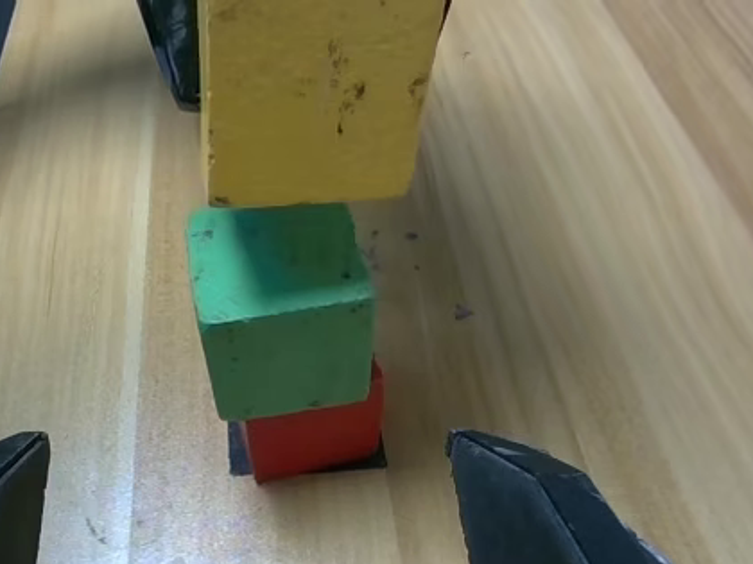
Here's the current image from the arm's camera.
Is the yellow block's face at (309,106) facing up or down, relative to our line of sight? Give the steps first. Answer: Normal (right, down, forward): x=0.25, y=0.50, z=-0.83
Result: down
